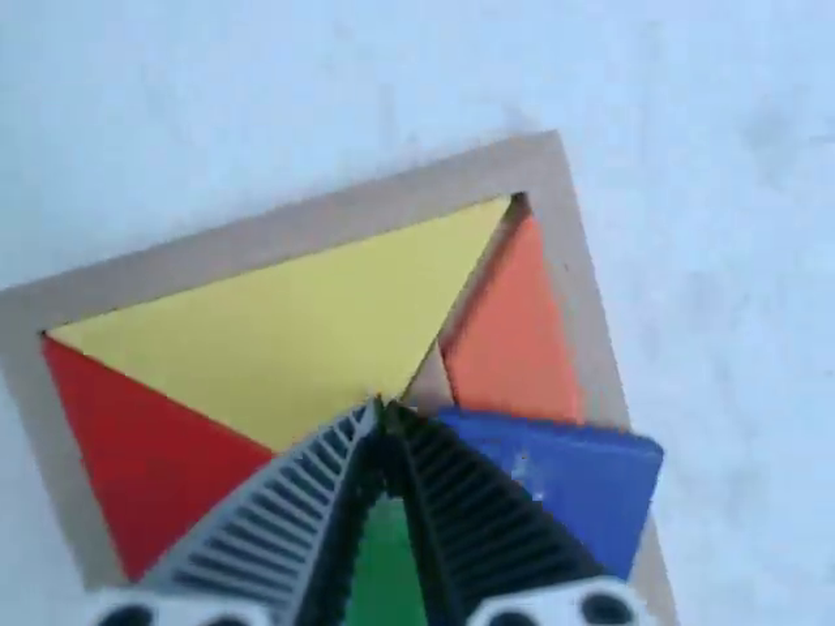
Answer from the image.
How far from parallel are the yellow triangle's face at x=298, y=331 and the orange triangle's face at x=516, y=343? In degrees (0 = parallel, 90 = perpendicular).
4°

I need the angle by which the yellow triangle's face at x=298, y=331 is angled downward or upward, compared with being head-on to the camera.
down by 7°

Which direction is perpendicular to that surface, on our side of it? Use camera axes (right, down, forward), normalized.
(0.03, 0.09, -1.00)

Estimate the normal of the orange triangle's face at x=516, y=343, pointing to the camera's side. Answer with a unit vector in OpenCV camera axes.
(0.09, 0.10, -0.99)

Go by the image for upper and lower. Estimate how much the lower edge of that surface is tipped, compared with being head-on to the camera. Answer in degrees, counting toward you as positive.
-9

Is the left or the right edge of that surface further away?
right

